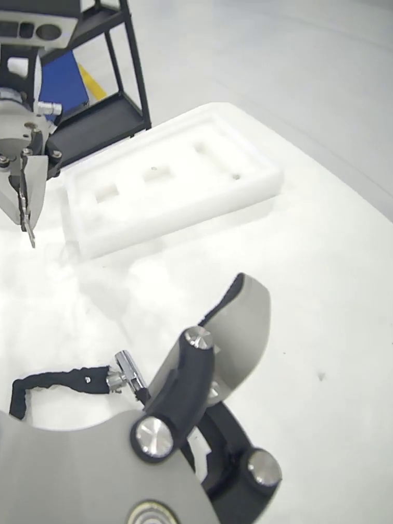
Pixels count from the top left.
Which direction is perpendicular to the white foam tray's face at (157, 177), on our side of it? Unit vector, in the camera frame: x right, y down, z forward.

(0.02, -0.53, -0.85)

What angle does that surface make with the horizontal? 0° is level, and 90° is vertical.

1 degree

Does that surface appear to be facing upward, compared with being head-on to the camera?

yes

